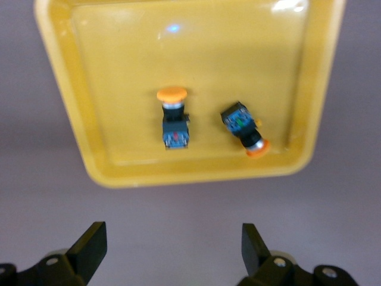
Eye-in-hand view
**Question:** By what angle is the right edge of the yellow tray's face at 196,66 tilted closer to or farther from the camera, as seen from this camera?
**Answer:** 3 deg farther

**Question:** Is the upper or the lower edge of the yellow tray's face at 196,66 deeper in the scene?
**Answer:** lower

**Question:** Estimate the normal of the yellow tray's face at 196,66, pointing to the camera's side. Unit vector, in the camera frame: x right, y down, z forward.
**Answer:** x=0.03, y=0.46, z=-0.88

